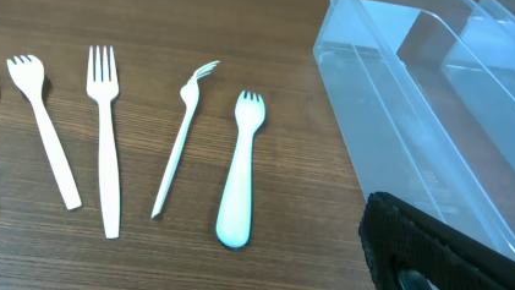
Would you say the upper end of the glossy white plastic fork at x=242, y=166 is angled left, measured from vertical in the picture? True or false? False.
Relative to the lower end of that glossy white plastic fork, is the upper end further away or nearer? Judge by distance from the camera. Further away.
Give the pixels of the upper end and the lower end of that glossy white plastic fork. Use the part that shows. x=253, y=92 and x=230, y=247
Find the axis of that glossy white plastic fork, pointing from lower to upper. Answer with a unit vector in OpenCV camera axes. [0.09, -0.71, 0.70]
